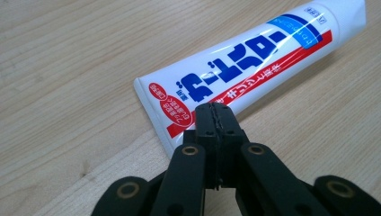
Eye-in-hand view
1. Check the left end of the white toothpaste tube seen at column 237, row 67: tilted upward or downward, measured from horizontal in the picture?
Down
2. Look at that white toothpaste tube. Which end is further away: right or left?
Right
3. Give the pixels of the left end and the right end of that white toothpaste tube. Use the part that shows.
column 145, row 110 and column 366, row 7
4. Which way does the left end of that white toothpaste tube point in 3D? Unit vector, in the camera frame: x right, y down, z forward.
[-0.90, 0.43, -0.09]
